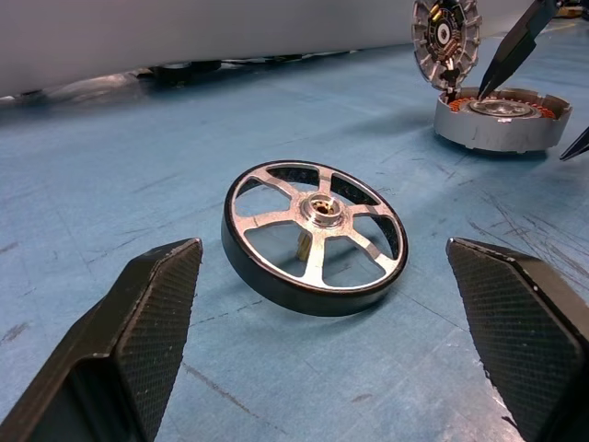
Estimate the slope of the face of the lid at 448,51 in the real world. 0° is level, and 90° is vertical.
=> 73 degrees
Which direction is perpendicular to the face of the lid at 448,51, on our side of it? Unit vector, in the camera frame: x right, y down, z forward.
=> x=-0.15, y=0.29, z=-0.95
